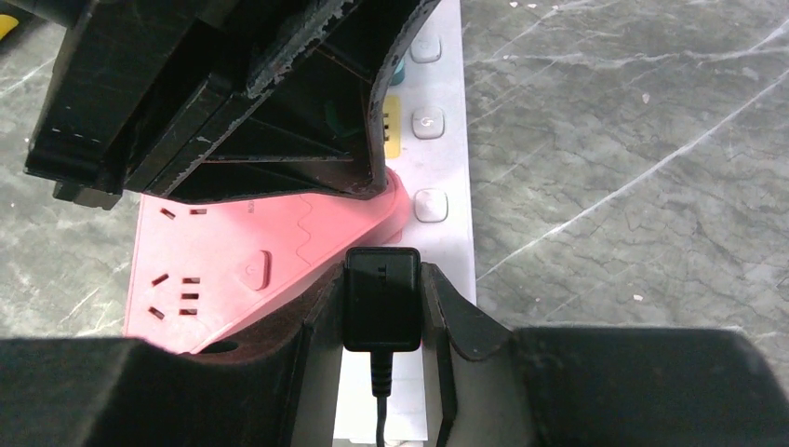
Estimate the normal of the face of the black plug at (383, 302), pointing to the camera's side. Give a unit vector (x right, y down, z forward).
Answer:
x=0.00, y=-0.22, z=-0.97
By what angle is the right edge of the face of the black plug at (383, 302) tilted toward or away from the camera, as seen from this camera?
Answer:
Toward by 1 deg.
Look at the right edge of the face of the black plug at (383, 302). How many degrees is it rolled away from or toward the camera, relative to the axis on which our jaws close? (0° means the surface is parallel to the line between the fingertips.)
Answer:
Away by 1 deg.
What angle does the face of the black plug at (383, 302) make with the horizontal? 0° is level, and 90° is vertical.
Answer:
9 deg.
